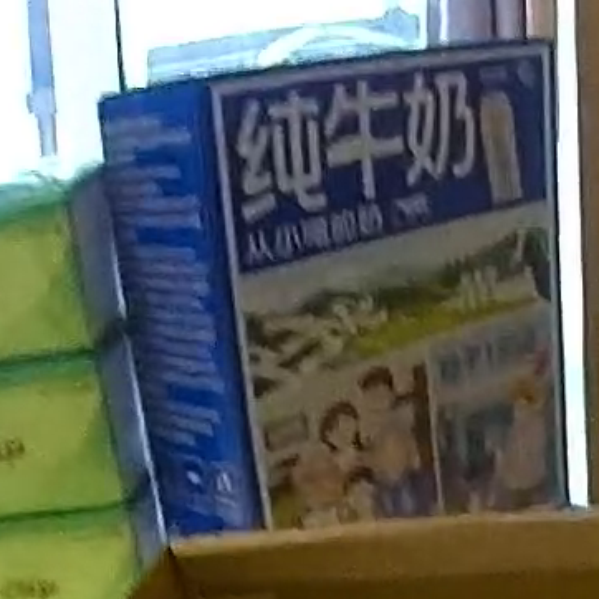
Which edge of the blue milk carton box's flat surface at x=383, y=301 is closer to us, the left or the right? Left.
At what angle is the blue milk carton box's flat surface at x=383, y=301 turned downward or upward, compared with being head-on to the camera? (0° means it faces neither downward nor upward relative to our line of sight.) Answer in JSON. {"direction": "down", "degrees": 7}
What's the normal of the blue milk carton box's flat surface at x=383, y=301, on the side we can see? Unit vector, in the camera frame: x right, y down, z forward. x=0.61, y=0.08, z=-0.79
